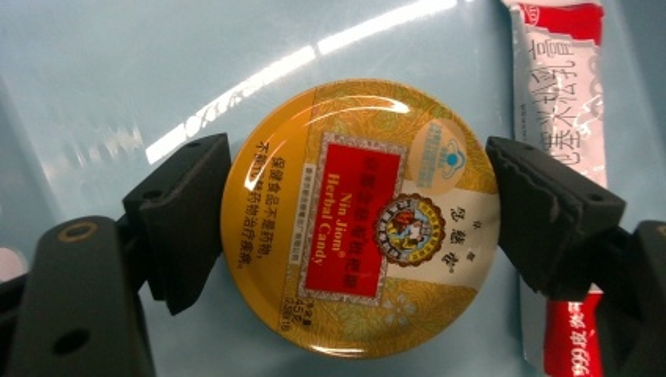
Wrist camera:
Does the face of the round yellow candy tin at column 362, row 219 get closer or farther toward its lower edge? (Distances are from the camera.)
farther
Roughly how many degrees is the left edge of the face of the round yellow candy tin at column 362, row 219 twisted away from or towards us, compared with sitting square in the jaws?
towards us by 5°
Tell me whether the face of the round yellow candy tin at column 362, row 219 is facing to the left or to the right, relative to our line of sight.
to the right
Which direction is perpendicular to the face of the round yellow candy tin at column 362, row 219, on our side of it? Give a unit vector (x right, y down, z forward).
(0.09, 0.10, -0.99)
